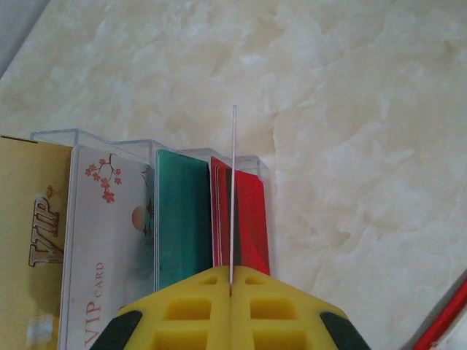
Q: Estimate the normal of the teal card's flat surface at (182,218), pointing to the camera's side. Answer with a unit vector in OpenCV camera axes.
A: (0.74, -0.21, -0.64)
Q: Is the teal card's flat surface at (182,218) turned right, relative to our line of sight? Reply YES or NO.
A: YES
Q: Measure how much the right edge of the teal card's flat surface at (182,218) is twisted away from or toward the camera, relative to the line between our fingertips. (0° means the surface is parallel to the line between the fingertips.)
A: 47° away
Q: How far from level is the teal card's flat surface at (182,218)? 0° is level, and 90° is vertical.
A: 57°
